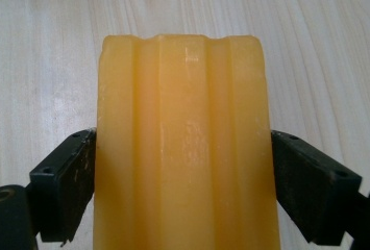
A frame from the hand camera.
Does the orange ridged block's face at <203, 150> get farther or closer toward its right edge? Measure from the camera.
Farther.
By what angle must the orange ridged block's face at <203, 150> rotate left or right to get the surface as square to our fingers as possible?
Turn it left by 3°.
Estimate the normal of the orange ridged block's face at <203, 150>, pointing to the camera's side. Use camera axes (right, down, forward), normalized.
[0.17, -0.14, -0.97]
